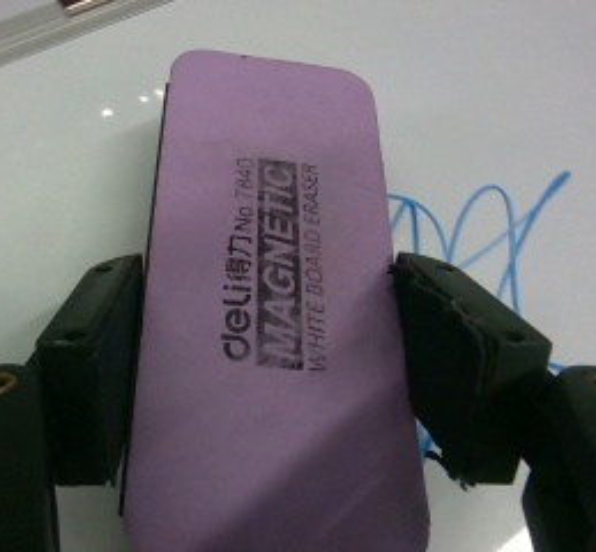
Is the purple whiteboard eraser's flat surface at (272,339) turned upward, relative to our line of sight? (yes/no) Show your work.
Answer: Normal (right, down, forward): (0.26, -0.39, -0.89)
Result: Yes.
